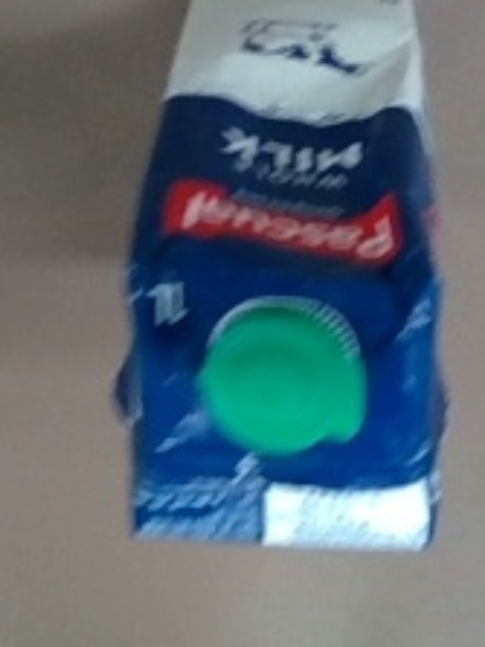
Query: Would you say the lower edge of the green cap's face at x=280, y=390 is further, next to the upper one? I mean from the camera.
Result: yes
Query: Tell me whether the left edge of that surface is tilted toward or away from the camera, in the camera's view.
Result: away
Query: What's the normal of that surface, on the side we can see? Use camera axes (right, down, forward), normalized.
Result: [-0.20, 0.33, -0.92]
